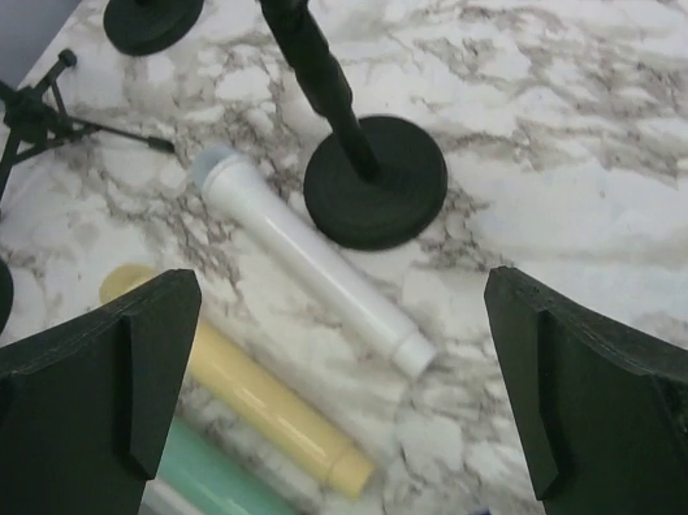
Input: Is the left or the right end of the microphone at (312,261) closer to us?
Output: The right end
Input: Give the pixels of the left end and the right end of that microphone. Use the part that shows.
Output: (197,154) and (427,366)
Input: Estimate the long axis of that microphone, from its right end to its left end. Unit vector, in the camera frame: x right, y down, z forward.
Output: (-0.70, -0.62, 0.34)
